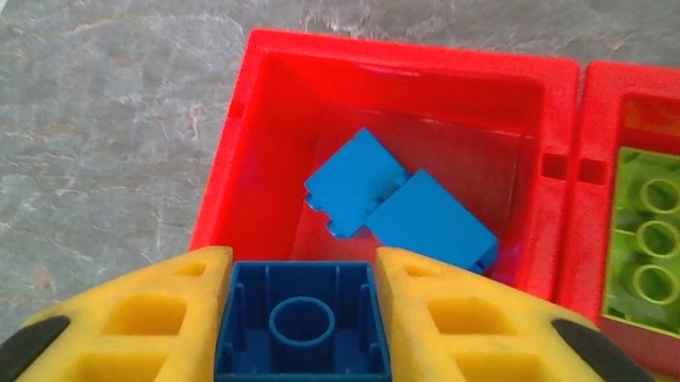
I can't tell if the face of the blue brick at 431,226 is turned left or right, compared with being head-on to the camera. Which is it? Left
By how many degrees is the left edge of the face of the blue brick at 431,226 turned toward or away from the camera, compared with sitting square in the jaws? Away by 21°
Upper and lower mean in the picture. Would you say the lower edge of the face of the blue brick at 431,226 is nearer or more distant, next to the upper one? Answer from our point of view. Nearer
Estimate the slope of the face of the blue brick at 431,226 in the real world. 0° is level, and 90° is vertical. 19°
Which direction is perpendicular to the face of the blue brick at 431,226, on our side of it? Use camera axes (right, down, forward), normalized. [-0.31, -0.40, -0.86]
